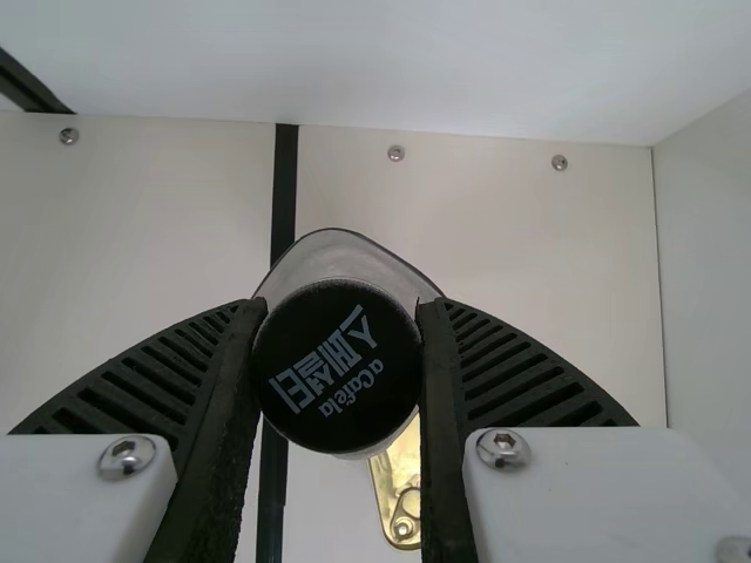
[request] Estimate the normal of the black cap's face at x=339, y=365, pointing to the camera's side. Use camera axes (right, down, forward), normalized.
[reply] x=0.02, y=0.13, z=-0.99
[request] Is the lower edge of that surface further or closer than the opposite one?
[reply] Further
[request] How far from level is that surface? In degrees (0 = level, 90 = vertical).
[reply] 15 deg
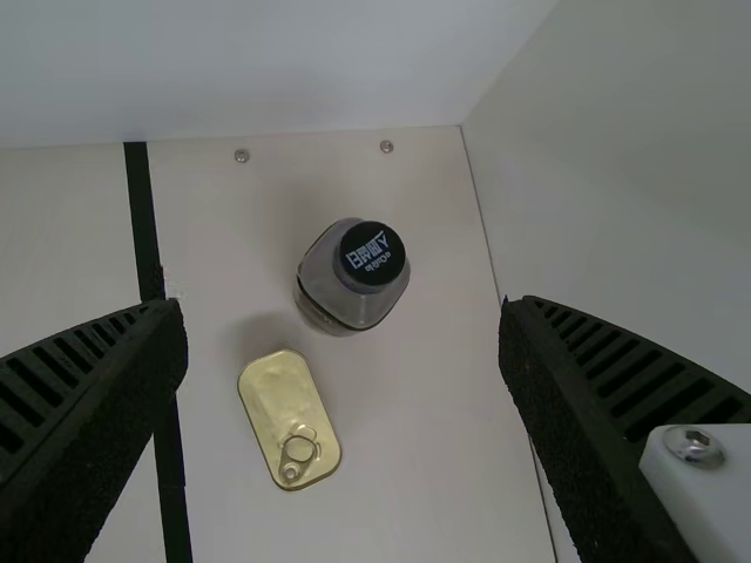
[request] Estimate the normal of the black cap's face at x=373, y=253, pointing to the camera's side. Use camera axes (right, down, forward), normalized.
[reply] x=0.22, y=-0.18, z=-0.96
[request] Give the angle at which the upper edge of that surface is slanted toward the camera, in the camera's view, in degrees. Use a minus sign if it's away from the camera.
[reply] -14
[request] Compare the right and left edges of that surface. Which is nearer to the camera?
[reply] Left
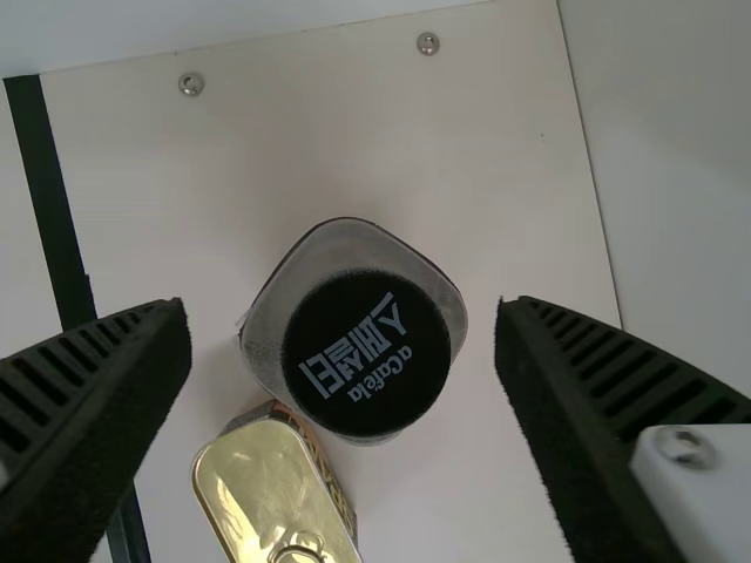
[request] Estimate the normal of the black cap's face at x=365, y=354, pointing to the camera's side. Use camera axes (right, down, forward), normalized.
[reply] x=0.08, y=-0.01, z=-1.00
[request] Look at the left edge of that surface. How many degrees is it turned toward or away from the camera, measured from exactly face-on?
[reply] Toward by 3 deg
